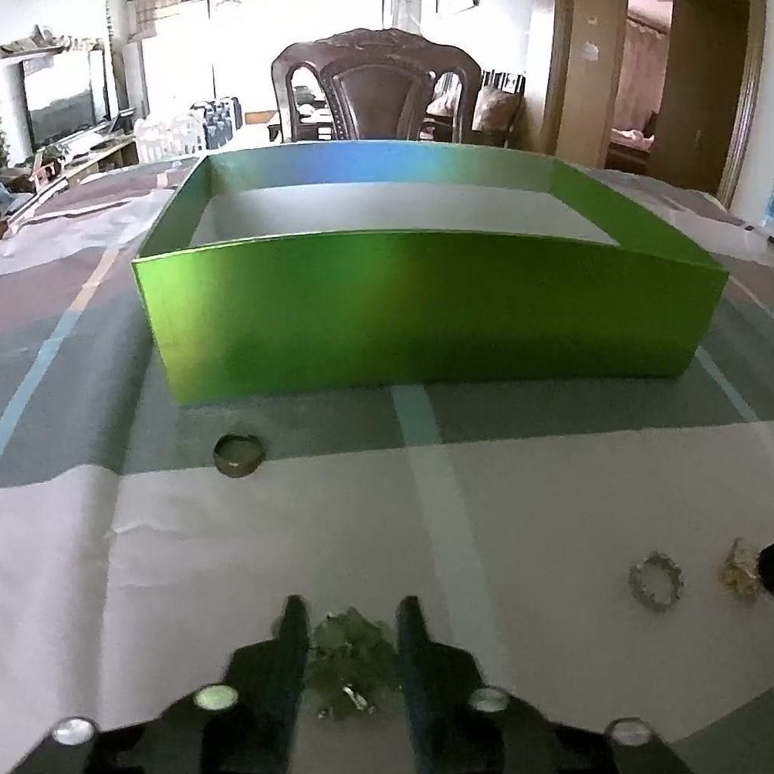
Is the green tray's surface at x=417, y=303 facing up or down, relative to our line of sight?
down
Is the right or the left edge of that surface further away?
right
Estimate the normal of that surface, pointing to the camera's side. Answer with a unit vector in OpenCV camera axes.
x=0.18, y=0.63, z=-0.75
